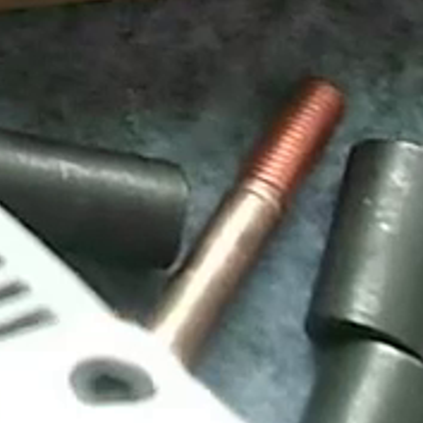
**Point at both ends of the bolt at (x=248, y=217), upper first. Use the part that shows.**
(x=332, y=83) and (x=164, y=352)

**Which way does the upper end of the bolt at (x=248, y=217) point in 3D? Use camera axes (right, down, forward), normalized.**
(0.47, -0.72, 0.52)

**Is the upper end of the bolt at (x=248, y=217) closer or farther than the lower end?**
farther

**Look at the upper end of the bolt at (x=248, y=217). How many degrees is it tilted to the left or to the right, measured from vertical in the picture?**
32° right

